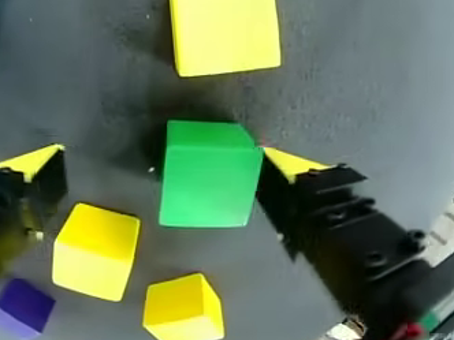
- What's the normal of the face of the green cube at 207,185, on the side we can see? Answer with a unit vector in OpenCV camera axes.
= (0.19, 0.43, -0.88)
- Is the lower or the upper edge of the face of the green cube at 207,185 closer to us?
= the upper edge
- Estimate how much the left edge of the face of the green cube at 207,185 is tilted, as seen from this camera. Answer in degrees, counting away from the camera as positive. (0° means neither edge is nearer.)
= -8
